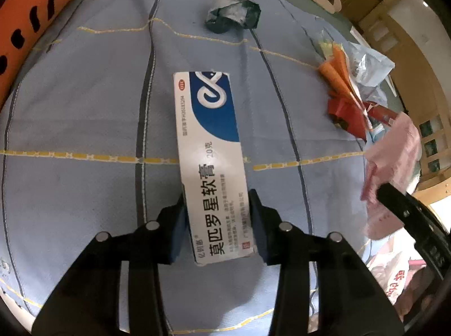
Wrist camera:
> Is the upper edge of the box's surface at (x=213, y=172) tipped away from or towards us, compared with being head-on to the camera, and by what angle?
4 degrees away
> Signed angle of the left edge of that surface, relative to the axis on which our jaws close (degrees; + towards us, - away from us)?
10
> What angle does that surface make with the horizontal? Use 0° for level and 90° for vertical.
9 degrees
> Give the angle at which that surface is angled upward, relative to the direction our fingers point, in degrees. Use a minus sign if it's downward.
26
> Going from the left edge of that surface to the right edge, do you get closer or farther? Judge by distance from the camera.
Farther
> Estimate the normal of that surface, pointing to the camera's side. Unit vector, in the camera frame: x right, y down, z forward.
(0.23, -0.09, -0.97)
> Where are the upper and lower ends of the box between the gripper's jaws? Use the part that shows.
(x=198, y=69) and (x=227, y=262)
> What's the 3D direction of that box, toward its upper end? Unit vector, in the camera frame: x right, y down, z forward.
(-0.16, -0.99, 0.05)
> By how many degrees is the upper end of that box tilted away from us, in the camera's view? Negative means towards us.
6
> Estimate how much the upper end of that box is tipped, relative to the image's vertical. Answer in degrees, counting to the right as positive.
-9
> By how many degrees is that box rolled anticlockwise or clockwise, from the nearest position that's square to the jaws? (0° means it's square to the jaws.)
10 degrees anticlockwise
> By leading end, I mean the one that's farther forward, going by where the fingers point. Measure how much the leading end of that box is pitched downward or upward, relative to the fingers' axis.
66 degrees up
